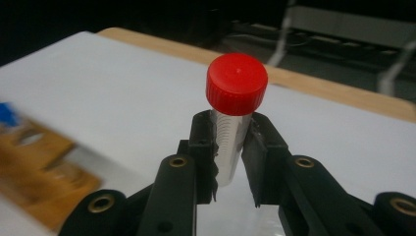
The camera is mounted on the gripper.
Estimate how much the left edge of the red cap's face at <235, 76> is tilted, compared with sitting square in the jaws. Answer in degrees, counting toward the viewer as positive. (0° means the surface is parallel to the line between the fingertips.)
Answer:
1
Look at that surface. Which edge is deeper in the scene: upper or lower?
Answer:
Upper
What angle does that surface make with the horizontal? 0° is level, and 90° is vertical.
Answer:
13 degrees
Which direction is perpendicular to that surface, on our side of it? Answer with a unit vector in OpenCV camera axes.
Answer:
[0.03, -0.53, -0.85]
